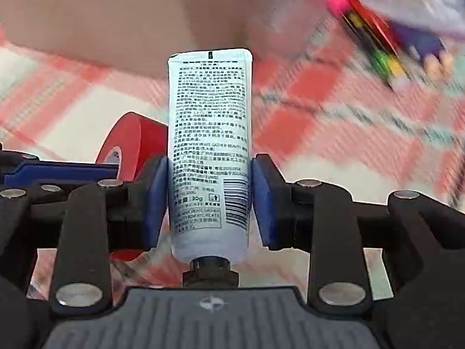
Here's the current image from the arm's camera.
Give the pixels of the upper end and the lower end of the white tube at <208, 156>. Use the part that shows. <212, 48> and <204, 263>
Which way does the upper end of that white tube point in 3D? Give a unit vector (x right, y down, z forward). (0.01, -0.97, 0.26)
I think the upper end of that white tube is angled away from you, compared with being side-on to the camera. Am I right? Yes
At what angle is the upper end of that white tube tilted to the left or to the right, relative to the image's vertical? 2° to the right
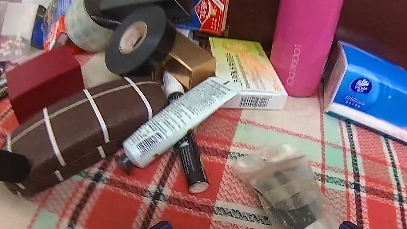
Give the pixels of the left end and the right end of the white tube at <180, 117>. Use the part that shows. <130, 160> and <232, 76>
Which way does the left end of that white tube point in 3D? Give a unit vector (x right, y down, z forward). (-0.69, 0.57, -0.44)
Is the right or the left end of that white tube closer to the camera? The left end
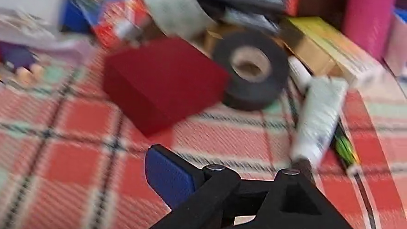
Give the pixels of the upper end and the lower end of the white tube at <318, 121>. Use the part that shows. <331, 74> and <302, 166>
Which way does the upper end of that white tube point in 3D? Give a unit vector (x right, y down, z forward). (0.46, -0.60, 0.65)
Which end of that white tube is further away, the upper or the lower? The upper end
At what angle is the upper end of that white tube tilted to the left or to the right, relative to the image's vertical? 18° to the right
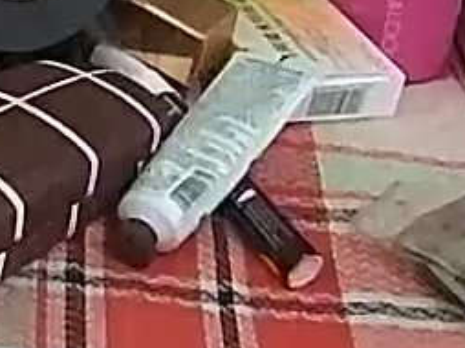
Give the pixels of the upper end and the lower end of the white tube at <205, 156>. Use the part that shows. <286, 53> and <123, 257>
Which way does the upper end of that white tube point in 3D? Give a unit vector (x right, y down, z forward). (0.46, -0.59, 0.66)
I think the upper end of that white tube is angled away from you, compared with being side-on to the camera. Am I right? Yes
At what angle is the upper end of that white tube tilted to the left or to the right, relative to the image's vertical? 39° to the right
